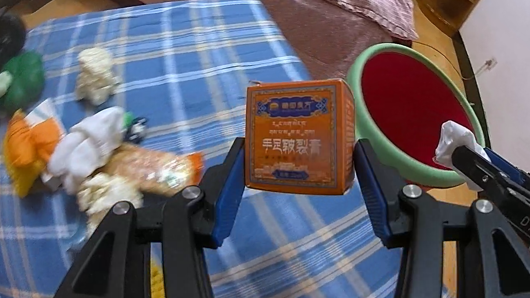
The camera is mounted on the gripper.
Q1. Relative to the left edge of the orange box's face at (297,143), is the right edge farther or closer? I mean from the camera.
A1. closer

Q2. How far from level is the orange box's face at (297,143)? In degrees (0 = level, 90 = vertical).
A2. 48°

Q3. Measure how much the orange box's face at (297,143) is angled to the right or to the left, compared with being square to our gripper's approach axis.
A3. 19° left

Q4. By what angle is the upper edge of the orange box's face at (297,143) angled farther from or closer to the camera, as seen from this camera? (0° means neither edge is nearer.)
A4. 3° closer

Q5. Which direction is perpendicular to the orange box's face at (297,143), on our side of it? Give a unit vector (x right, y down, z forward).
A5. x=-0.43, y=0.06, z=-0.90

